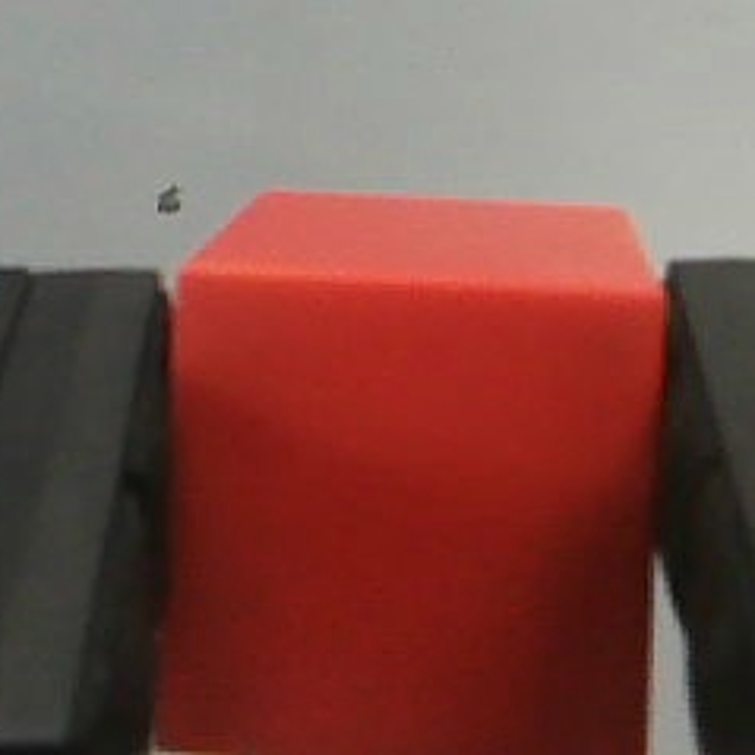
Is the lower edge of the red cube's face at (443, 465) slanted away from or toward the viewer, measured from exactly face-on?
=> away
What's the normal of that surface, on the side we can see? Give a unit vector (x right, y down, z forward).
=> [-0.02, 0.45, -0.89]
